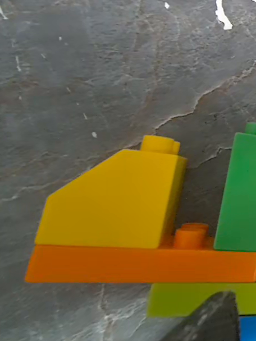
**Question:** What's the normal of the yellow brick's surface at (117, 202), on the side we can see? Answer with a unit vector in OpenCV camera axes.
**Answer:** (-0.20, -0.07, -0.98)

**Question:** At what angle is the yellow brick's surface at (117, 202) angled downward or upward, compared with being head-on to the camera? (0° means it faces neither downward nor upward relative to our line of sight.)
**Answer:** 1° upward

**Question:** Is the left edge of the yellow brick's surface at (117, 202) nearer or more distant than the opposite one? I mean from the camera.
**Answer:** more distant

